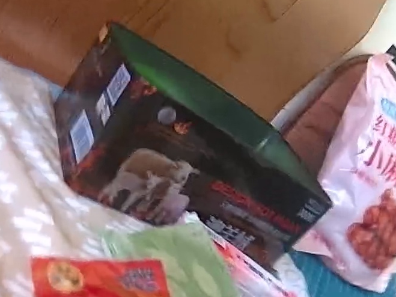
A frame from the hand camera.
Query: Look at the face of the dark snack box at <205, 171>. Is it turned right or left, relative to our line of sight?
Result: Right.
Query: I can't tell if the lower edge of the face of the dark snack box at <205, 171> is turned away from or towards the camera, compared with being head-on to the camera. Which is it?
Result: Away.
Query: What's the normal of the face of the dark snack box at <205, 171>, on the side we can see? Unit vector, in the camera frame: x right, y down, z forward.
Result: x=0.32, y=0.54, z=-0.78
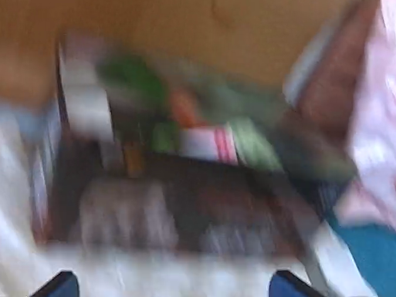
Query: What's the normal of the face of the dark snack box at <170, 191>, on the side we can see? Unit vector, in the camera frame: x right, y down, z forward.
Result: x=0.32, y=0.54, z=-0.78
